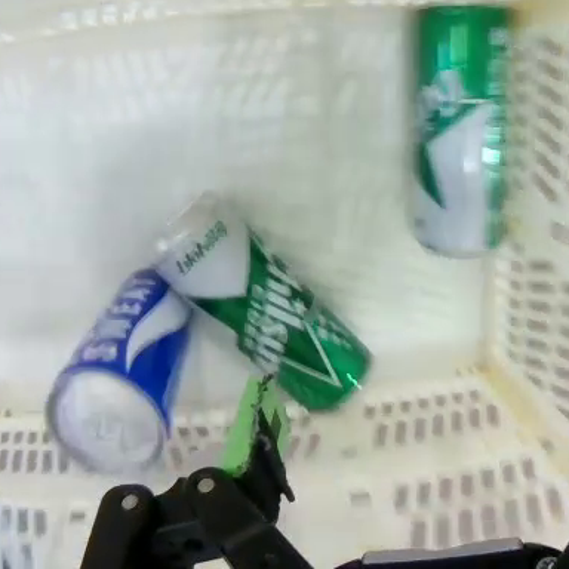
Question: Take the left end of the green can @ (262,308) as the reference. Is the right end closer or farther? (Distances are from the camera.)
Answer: Farther.

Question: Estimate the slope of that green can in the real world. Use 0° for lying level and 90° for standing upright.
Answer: 1°.

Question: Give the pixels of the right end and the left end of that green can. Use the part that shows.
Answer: (353,394) and (175,218)

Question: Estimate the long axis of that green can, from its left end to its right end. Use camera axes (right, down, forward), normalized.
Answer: (0.67, 0.69, 0.29)

